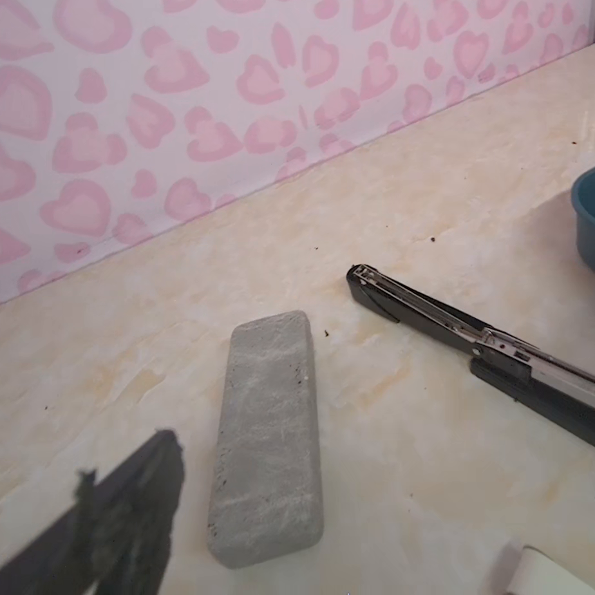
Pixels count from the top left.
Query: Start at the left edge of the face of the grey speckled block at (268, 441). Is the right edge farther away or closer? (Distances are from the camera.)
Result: Closer.
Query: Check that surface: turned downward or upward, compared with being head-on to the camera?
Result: Up.
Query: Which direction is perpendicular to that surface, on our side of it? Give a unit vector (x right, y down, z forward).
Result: [-0.27, -0.68, -0.68]
